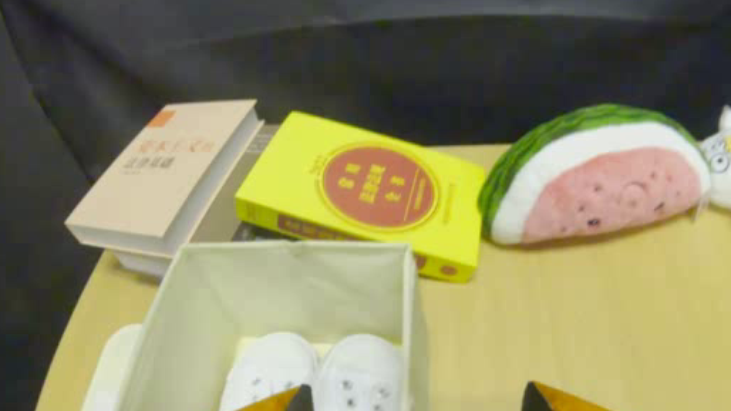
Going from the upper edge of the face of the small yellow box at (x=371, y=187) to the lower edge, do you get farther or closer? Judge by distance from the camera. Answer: closer
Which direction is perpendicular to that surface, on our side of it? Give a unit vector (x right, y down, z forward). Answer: [0.16, -0.63, -0.76]
